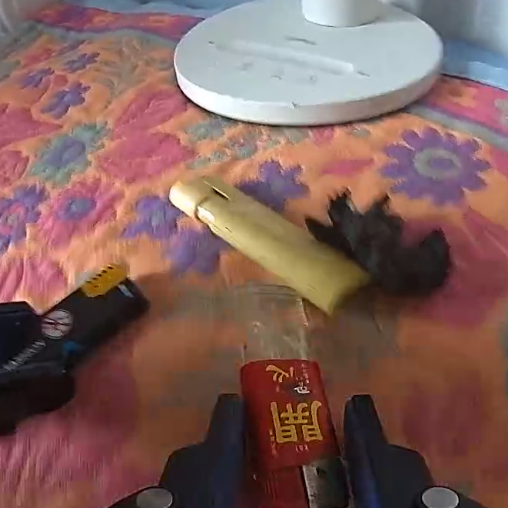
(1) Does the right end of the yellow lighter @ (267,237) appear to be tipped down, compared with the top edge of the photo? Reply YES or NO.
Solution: YES
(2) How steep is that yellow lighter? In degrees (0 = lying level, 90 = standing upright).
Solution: 1 degree
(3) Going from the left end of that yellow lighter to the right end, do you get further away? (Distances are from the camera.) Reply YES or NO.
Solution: NO
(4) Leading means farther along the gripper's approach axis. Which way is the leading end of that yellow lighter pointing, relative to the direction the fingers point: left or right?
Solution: left
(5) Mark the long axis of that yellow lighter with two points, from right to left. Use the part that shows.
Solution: (357,298) and (177,178)
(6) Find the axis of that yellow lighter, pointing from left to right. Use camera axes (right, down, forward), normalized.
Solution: (0.71, 0.50, -0.50)
